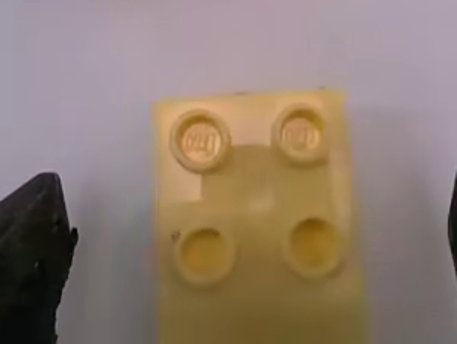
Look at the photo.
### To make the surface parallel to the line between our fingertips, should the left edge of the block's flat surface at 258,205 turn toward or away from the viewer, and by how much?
turn it 5 degrees away from the viewer

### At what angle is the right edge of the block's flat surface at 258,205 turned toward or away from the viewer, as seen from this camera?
4 degrees away from the viewer

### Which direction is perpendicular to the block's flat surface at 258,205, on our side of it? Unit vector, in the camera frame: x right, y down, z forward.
(0.03, -0.03, -1.00)

